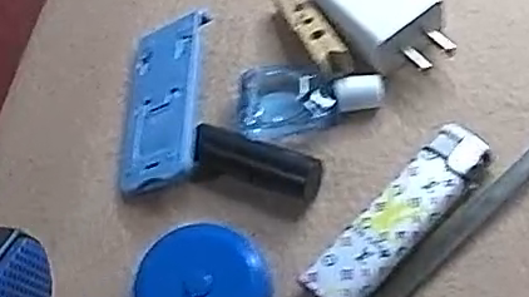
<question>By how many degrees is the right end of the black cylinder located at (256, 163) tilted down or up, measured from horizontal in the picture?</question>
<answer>down by 17°</answer>
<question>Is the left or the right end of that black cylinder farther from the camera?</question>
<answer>left</answer>
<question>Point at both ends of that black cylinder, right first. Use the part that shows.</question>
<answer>(321, 182) and (192, 143)</answer>
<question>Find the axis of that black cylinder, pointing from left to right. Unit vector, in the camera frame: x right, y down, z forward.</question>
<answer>(0.87, 0.25, -0.42)</answer>
